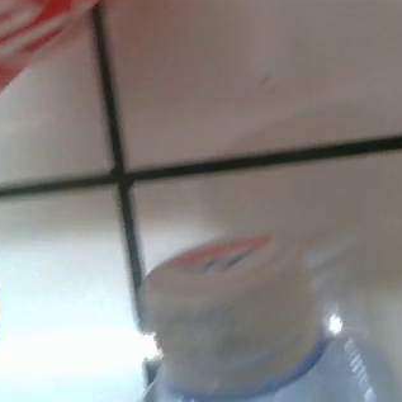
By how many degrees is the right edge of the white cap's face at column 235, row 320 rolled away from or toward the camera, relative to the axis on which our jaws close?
5° toward the camera
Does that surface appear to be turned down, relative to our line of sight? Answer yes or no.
Yes
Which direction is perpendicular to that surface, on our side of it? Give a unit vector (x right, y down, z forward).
x=-0.12, y=0.24, z=-0.96
